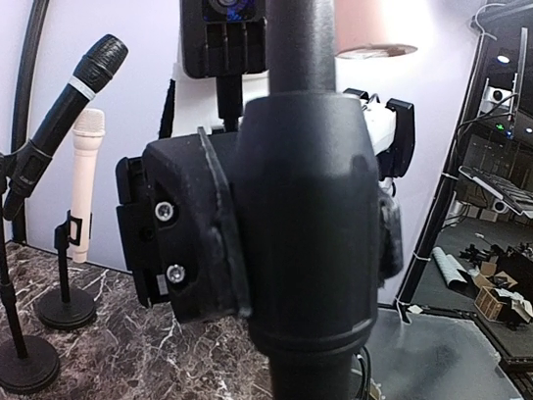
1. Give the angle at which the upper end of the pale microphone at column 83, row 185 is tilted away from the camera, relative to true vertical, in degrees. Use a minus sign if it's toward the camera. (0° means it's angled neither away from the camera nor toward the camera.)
-1
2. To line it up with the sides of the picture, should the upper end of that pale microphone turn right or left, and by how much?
turn it 6 degrees left
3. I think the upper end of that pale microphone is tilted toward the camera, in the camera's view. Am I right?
yes
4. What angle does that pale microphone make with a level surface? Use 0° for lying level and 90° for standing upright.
87 degrees
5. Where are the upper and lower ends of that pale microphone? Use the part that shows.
column 94, row 108 and column 79, row 262
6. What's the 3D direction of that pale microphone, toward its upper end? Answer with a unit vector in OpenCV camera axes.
x=0.27, y=-0.93, z=-0.26
